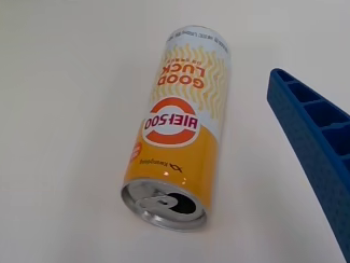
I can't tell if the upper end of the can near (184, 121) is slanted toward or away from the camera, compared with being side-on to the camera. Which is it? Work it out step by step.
Ends: upper (202, 26); lower (163, 227)
Axis, lower to upper (right, down, forward): (0.20, -0.83, 0.51)
Result: Away
